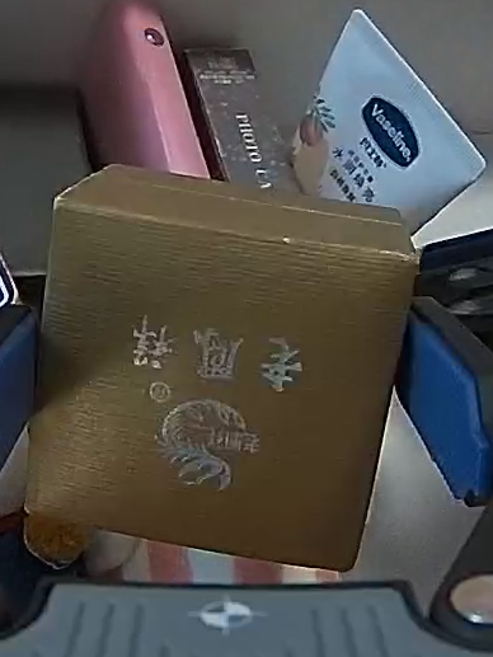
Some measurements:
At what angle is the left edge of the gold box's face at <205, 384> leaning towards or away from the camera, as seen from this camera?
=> Away from the camera by 8 degrees
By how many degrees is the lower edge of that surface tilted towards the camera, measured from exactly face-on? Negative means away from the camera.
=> -18
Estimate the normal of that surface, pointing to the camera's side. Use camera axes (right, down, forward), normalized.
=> [-0.08, 0.25, -0.97]
